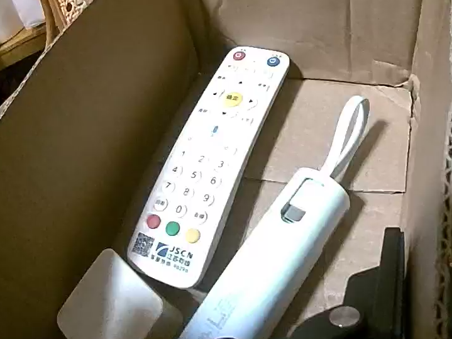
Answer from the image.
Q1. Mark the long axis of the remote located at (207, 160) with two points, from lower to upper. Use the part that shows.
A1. (160, 282) and (267, 42)

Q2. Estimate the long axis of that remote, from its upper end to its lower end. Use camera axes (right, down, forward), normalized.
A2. (-0.37, 0.84, -0.41)

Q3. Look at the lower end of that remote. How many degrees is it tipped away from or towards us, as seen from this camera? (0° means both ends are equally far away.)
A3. 27° towards.

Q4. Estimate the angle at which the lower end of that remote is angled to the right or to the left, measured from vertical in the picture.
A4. 24° left.

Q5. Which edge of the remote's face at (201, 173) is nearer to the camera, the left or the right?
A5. Right.

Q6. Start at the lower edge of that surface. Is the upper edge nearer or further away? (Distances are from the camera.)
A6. Further away.

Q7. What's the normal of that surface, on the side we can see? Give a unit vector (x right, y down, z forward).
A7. (-0.25, -0.51, -0.82)

